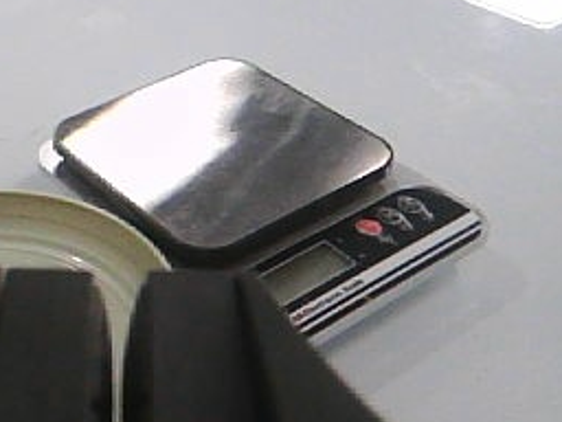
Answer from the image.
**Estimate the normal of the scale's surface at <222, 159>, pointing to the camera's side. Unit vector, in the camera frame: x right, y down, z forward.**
[0.05, -0.80, -0.60]

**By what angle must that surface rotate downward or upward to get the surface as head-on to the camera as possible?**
turn it down by 56°

